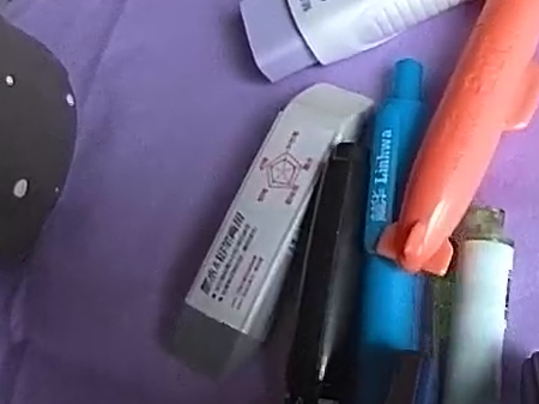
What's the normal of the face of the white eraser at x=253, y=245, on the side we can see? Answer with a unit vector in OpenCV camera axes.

(-0.40, -0.30, -0.86)

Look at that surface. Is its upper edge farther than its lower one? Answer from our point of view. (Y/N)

Y

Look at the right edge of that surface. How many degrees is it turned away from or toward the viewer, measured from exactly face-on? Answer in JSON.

{"direction": "toward", "degrees": 26}

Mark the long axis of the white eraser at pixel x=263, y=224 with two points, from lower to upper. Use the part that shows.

x=203, y=373 and x=328, y=77

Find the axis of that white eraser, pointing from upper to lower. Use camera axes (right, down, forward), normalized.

(-0.40, 0.91, -0.14)

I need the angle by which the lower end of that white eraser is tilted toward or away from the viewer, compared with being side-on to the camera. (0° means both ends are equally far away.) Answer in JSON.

{"direction": "toward", "degrees": 7}

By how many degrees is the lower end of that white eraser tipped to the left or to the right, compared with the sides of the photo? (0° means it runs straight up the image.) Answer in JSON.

{"direction": "left", "degrees": 23}

